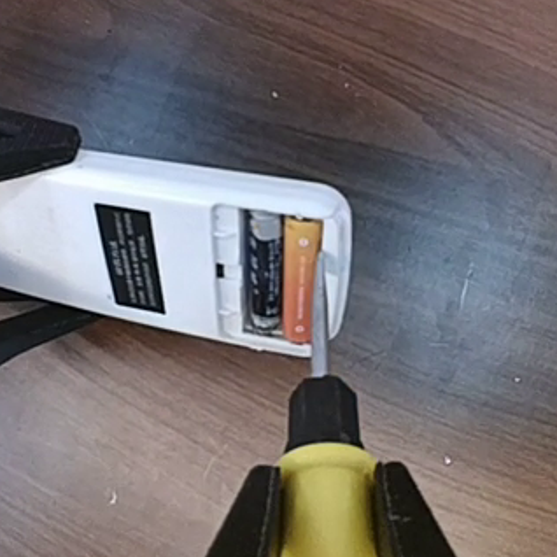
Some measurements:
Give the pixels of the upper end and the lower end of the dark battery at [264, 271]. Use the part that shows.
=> [264, 210] and [265, 332]
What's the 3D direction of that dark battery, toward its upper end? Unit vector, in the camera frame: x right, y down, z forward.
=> (0.01, -0.75, -0.66)
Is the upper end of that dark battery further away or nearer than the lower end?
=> Nearer
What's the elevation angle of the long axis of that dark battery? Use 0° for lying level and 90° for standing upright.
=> 45 deg
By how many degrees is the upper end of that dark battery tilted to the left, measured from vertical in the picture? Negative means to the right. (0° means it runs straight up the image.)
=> 0
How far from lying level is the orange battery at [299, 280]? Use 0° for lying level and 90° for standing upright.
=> 43 deg
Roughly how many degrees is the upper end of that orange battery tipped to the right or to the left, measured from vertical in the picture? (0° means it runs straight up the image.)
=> Right by 3 deg
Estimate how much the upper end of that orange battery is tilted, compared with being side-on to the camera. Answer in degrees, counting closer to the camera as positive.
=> 40
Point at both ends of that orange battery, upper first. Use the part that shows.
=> [303, 219] and [296, 342]
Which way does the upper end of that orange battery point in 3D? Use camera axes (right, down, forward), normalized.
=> (0.02, -0.77, -0.63)
